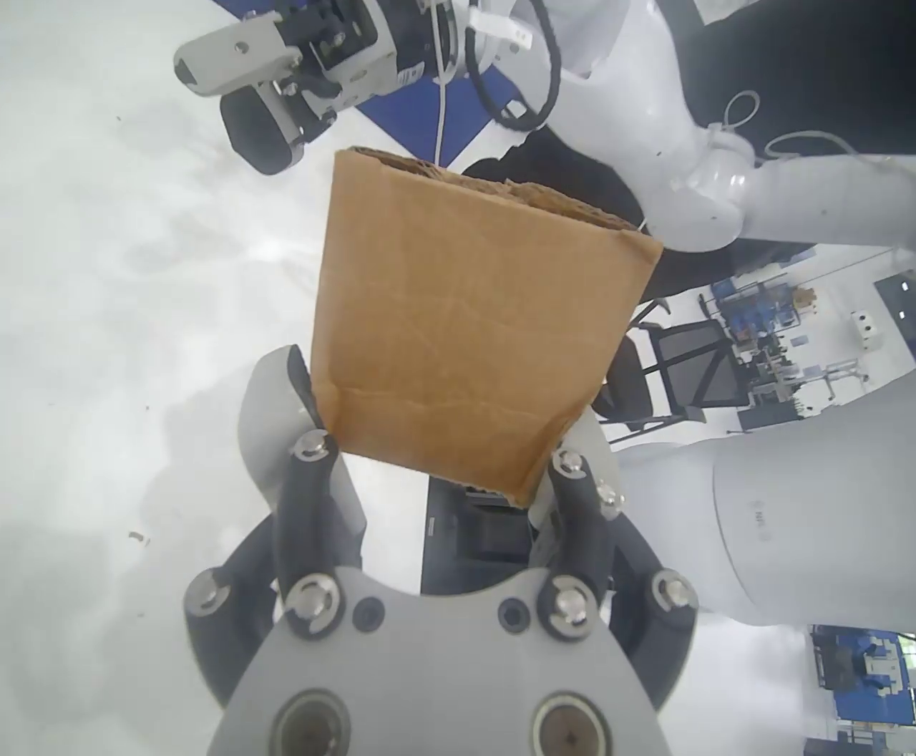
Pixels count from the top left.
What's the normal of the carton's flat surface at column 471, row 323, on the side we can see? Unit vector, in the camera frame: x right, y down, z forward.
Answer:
(-0.01, 0.35, -0.94)
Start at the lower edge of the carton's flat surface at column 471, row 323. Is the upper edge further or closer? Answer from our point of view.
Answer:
Closer
